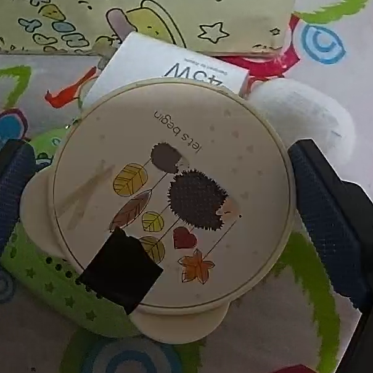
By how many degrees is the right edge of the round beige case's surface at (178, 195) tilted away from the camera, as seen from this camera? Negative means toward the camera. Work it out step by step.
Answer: Normal (right, down, forward): (0.09, -0.21, -0.97)
Result: 4
